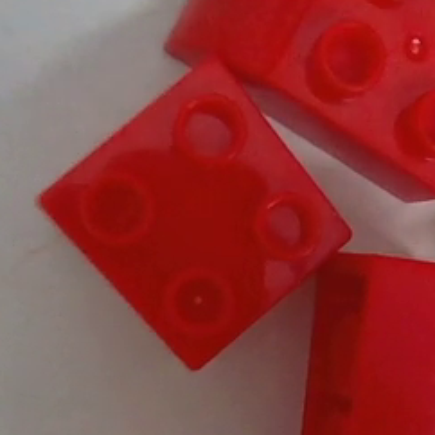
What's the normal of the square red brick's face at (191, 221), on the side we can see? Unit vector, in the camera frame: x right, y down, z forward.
[0.07, 0.01, -1.00]
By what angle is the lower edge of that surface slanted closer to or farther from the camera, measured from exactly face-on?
1° farther.
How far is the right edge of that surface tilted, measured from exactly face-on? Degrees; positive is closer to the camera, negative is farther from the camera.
-2
